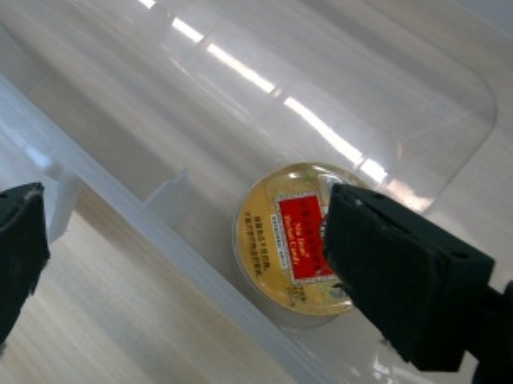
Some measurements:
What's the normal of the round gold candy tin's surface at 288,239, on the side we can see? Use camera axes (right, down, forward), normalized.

[0.13, -0.15, -0.98]

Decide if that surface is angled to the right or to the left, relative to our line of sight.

Right.

